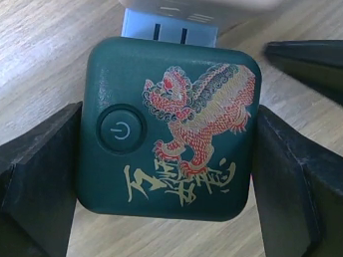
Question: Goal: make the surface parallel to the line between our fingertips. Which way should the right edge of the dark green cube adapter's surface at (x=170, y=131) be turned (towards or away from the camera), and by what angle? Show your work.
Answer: Normal (right, down, forward): (0.06, 0.13, -0.99)
Line between the fingertips: (1.00, 0.00, -0.03)
Result: turn it towards the camera by 5 degrees

